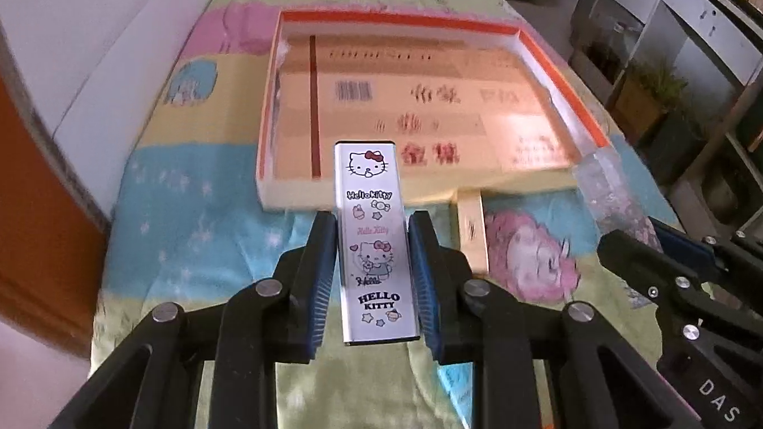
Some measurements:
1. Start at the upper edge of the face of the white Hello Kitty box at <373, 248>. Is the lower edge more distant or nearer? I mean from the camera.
nearer
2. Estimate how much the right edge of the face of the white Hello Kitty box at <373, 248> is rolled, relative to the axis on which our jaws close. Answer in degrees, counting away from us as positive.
5
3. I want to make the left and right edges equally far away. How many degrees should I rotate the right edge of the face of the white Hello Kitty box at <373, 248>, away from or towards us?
turn it 6 degrees towards us
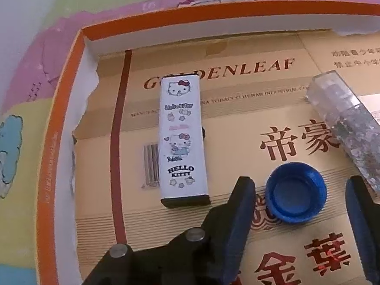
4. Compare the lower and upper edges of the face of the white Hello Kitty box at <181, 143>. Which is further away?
the upper edge
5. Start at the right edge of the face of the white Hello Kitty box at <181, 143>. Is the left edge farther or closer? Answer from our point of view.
farther
